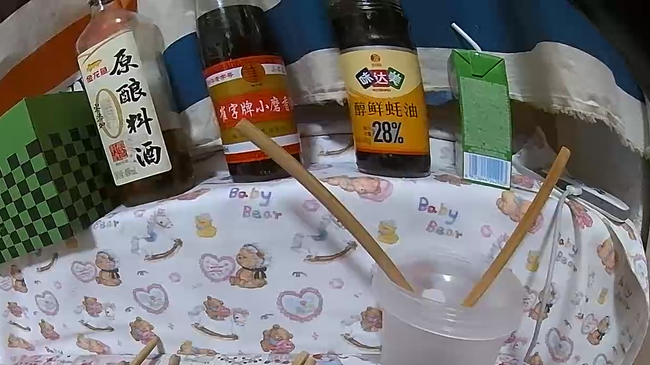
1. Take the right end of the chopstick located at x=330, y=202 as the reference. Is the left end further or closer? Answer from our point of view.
closer
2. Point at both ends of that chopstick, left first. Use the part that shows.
x=238, y=123 and x=410, y=294
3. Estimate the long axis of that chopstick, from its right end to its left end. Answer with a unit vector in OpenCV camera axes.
(-0.70, -0.71, -0.12)
